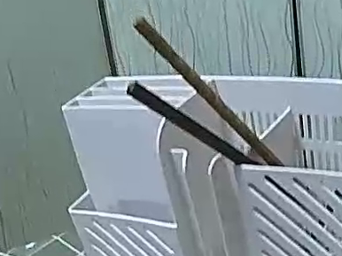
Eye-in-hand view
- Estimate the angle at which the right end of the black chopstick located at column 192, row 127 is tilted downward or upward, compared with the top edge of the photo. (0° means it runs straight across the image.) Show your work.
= Ends: right column 255, row 169; left column 129, row 86
Result: downward by 33 deg
